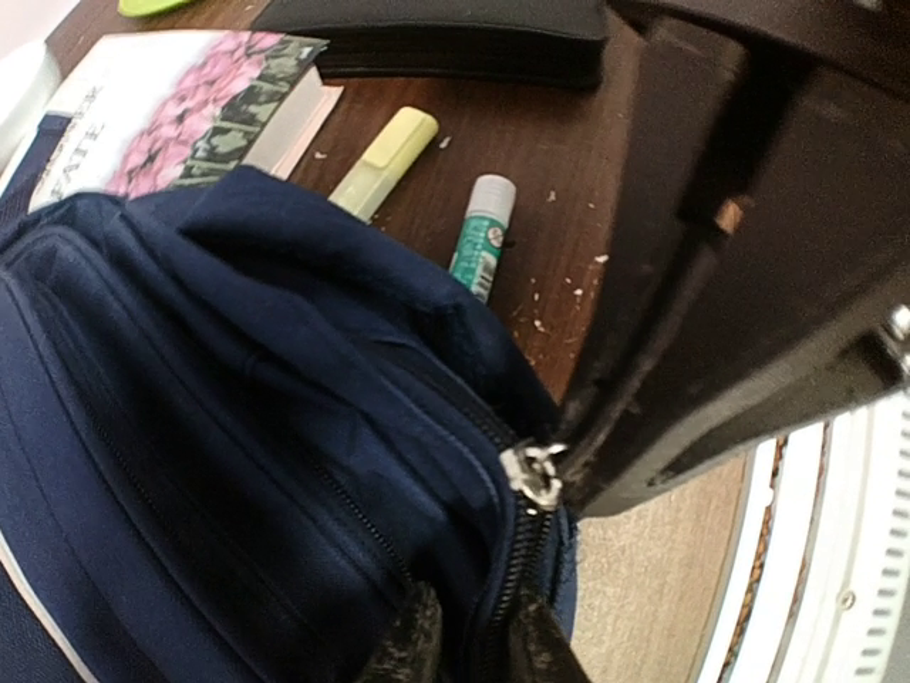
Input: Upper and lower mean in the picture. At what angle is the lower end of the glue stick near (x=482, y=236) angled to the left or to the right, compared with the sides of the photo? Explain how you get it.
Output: Ends: lower (x=464, y=298); upper (x=499, y=175)
Result: to the left by 16 degrees
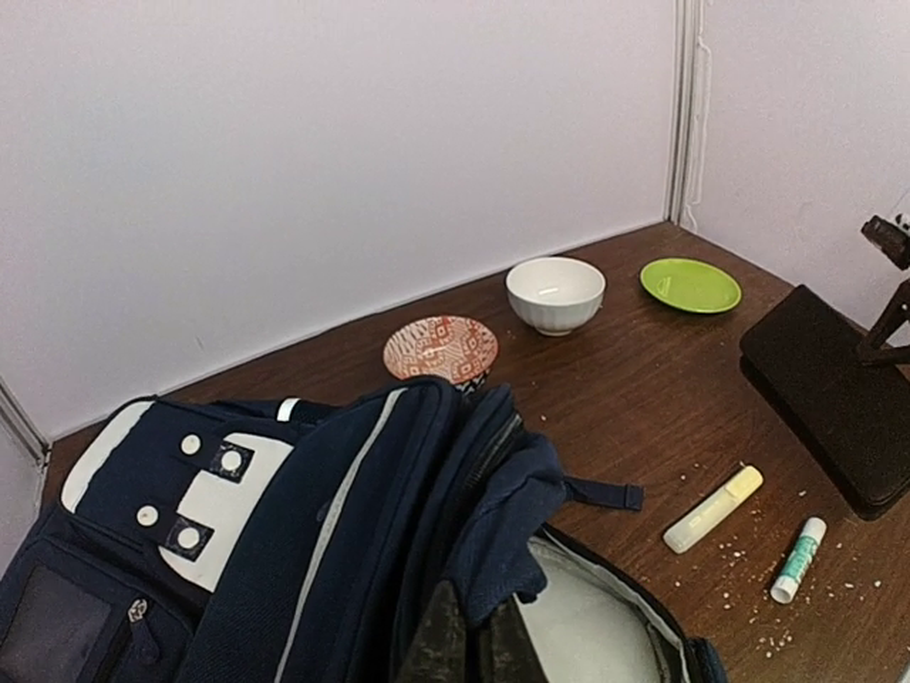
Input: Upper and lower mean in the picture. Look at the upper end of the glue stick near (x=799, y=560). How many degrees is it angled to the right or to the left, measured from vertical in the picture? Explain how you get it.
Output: Ends: upper (x=820, y=518); lower (x=776, y=601)
Result: to the right by 28 degrees
